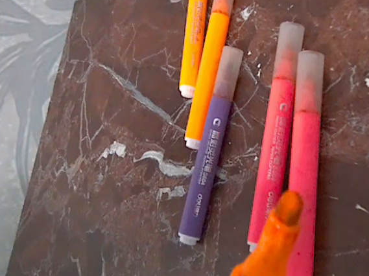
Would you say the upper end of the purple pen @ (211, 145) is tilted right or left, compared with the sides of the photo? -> right
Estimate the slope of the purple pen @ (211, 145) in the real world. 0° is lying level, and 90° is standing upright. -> 0°
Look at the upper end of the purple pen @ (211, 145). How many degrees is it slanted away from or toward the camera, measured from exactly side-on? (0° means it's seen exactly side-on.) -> away by 4°
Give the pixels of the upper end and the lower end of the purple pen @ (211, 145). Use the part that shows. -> (233, 47) and (188, 245)
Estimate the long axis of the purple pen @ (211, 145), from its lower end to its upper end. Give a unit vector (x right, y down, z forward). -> [0.24, -0.97, 0.07]
